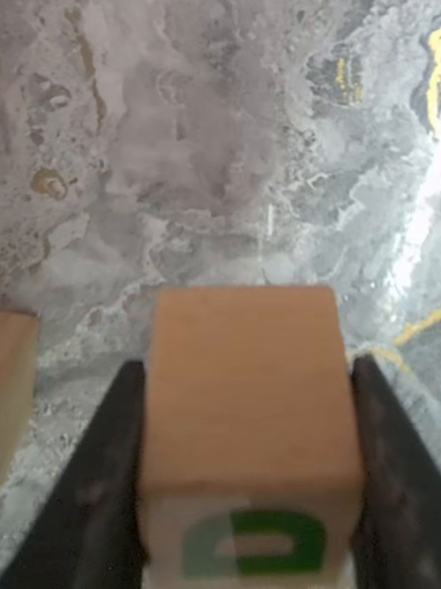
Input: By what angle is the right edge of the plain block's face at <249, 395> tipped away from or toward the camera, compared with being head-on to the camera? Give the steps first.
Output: Normal (right, down, forward): (-0.03, -0.74, -0.67)
Result: 0°
